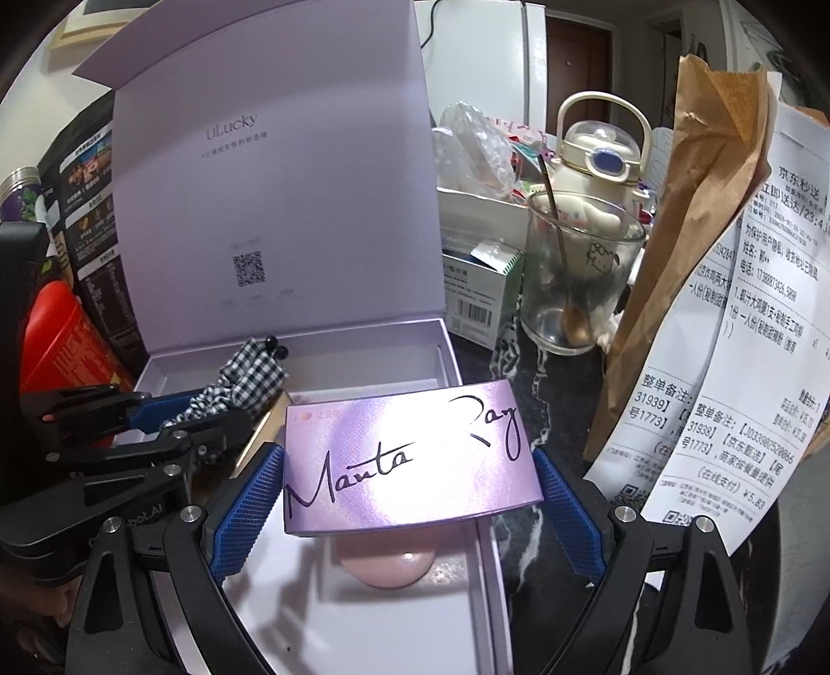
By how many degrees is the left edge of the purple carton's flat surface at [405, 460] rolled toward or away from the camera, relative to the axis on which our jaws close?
away by 3°
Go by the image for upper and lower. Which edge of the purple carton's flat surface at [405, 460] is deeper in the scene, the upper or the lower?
upper
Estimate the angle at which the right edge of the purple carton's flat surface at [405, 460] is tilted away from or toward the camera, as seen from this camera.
toward by 3°
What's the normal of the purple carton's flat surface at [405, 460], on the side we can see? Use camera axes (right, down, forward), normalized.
(-0.03, -0.62, -0.78)
